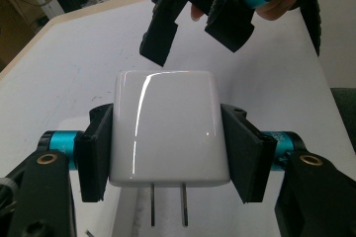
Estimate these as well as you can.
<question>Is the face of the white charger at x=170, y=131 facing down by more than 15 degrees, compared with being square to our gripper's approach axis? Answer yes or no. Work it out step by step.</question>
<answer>Normal (right, down, forward): (0.13, -0.35, -0.93)
Fingers: (-0.14, -0.30, 0.94)
Result: No.</answer>
